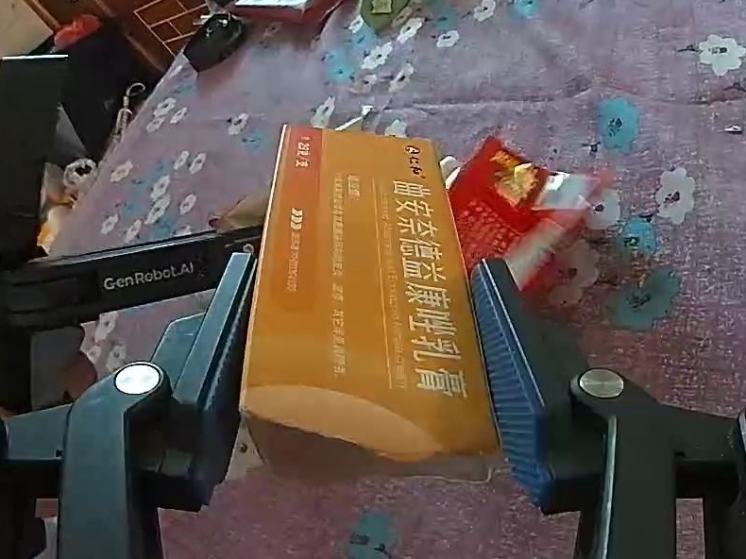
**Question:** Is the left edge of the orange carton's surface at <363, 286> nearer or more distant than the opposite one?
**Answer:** Nearer.

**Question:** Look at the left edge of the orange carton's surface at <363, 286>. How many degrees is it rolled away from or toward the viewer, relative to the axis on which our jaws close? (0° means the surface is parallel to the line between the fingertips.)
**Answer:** 11° toward.

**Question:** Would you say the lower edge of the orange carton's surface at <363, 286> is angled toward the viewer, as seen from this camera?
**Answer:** Yes.

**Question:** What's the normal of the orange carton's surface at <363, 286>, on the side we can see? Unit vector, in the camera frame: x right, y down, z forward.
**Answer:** [0.20, -0.71, -0.68]

